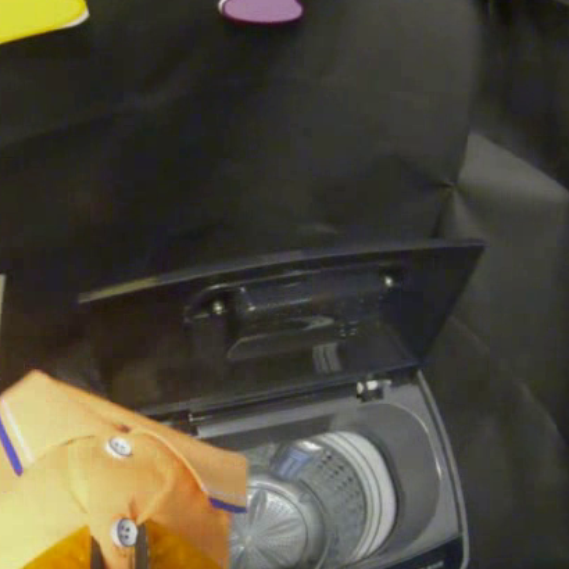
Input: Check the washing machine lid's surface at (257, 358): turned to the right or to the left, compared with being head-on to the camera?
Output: To the right
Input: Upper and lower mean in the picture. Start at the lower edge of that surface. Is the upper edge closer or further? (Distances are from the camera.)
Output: Closer
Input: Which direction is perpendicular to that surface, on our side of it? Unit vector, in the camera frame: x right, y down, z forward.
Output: [0.34, 0.66, -0.67]
